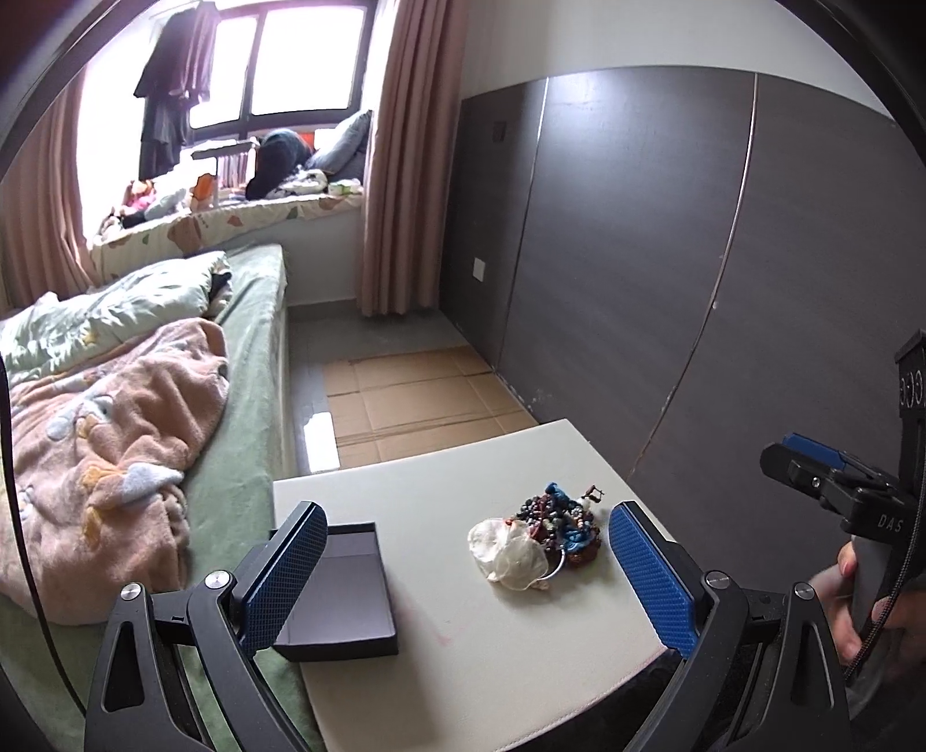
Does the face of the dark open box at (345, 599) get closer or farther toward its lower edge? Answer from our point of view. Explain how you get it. Normal (right, down, forward): x=-0.02, y=-0.87, z=-0.50
Result: closer
